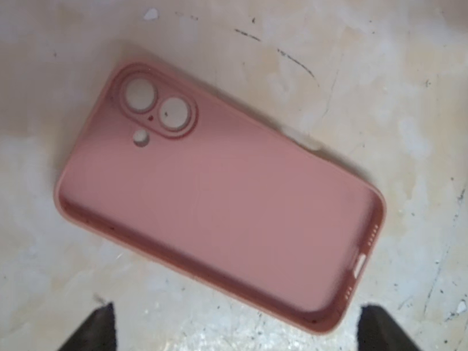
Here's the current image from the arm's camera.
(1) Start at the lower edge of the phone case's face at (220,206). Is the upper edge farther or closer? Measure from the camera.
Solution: Closer.
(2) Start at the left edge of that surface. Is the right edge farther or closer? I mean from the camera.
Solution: Farther.
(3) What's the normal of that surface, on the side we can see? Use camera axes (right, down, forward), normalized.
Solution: x=0.19, y=0.14, z=-0.97
